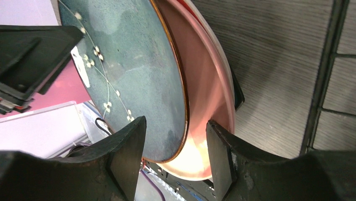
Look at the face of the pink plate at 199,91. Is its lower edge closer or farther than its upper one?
Farther
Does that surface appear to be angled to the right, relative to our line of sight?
No
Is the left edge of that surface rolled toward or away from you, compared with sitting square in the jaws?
Away from me
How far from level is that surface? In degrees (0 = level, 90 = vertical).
2 deg
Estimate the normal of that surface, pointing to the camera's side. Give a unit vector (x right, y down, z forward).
x=-0.66, y=0.45, z=-0.60
